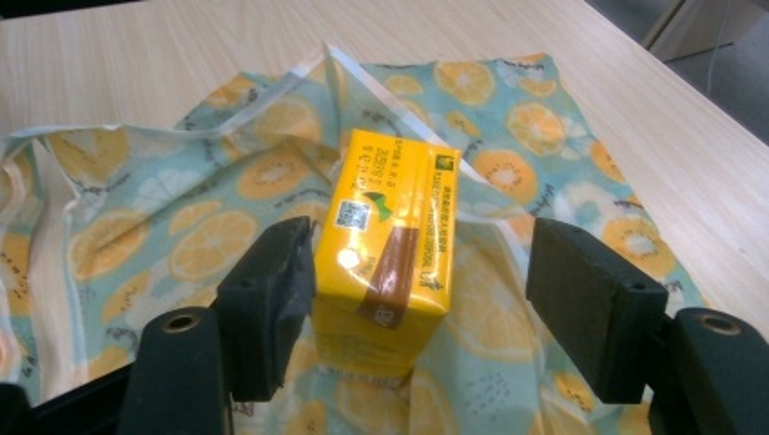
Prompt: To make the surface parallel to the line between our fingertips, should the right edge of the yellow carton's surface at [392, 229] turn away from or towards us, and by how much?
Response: Turn it 4° towards us

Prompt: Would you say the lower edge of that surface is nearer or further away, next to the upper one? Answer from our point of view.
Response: Nearer

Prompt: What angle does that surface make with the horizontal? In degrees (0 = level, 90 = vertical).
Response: 2°

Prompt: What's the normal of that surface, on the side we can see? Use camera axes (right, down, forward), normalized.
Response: [0.09, -0.50, -0.86]

